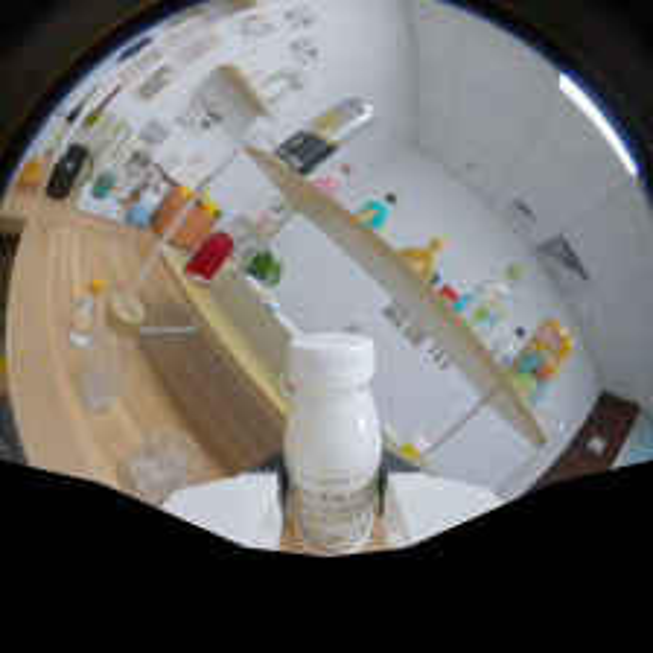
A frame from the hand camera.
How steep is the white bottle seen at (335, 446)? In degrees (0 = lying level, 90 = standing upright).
43 degrees
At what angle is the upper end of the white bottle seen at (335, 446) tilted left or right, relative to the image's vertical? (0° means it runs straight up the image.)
1 degree left
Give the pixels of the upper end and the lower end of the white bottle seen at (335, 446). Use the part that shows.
(333, 333) and (336, 555)
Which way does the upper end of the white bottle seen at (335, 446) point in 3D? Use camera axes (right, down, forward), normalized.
x=-0.03, y=-1.00, z=-0.06
